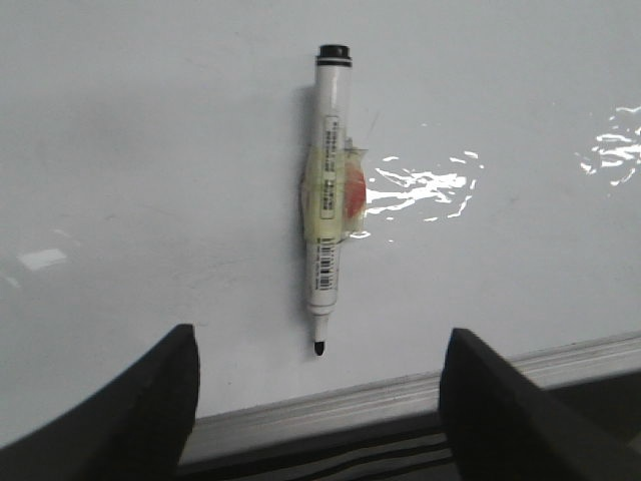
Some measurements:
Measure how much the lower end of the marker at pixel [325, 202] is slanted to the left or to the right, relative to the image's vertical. 3 deg left
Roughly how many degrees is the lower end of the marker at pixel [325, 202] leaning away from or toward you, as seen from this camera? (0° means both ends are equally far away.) 8 deg away
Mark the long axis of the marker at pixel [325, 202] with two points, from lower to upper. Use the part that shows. [317, 355] and [334, 45]
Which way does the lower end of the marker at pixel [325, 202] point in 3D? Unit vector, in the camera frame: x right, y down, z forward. (-0.05, 0.98, 0.20)
